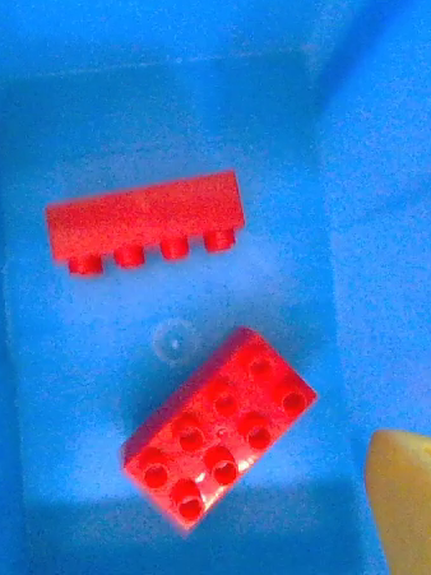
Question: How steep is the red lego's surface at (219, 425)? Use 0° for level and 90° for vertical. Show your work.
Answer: Normal (right, down, forward): [0.09, -0.04, -1.00]
Up: [0.07, -0.01, -1.00]
Result: 2°

